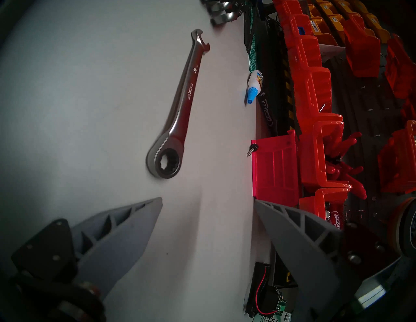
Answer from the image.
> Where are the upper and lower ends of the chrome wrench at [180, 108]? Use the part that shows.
[204, 31] and [161, 178]
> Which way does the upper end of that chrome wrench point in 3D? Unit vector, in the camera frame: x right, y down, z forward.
(0.14, -0.91, 0.39)
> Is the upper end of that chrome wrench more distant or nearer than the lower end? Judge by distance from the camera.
More distant
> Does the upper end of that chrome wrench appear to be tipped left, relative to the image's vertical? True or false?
False
